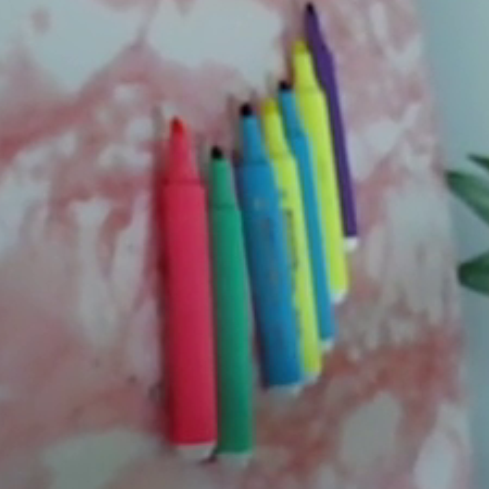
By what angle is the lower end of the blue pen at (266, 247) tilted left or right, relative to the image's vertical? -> 8° right
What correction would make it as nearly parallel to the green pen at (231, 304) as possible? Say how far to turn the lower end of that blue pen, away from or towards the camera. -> turn it 9° towards the camera
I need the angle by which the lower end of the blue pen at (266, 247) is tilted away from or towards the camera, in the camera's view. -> 6° away from the camera
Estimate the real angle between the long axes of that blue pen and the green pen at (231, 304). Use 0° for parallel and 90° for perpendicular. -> 10°
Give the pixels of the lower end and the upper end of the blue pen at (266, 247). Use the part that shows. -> (283, 388) and (245, 107)
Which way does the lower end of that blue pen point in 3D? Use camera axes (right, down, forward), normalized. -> [0.13, 0.99, 0.09]
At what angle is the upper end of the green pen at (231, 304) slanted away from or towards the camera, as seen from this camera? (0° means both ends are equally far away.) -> 0°
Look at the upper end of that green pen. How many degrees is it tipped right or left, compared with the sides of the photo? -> 4° left
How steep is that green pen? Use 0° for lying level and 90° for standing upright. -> 1°
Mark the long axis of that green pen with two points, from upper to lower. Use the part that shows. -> (220, 150) and (239, 459)
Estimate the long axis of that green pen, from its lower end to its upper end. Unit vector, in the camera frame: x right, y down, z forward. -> [-0.06, -1.00, 0.06]
